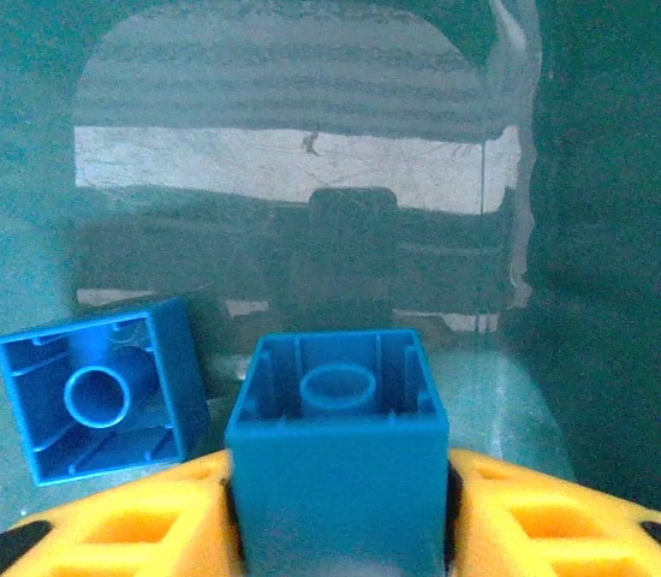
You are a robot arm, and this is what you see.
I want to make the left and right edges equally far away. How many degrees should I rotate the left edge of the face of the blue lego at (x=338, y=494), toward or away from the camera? 0 degrees
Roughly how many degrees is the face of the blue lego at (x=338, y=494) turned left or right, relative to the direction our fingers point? 0 degrees
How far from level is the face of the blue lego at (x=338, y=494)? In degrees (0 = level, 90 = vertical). 8 degrees
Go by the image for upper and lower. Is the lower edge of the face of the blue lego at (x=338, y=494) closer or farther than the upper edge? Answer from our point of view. farther
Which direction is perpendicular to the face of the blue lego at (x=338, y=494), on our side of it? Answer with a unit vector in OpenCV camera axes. [-0.02, 0.26, -0.97]
